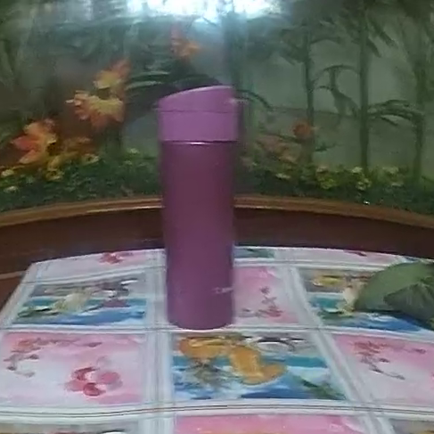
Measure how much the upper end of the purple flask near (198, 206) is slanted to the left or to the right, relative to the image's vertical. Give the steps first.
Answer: Ends: upper (192, 86); lower (202, 329)
Result: 2° to the left
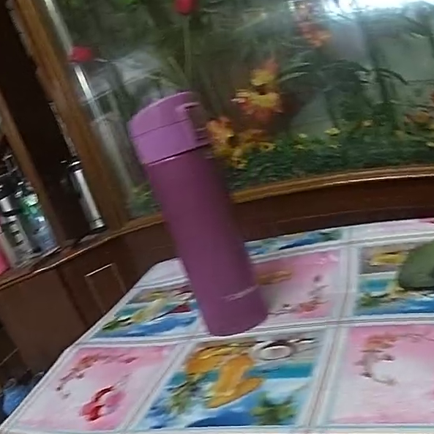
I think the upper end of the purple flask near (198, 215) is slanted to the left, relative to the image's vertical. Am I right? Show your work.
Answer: Ends: upper (155, 101); lower (238, 332)
Result: Yes
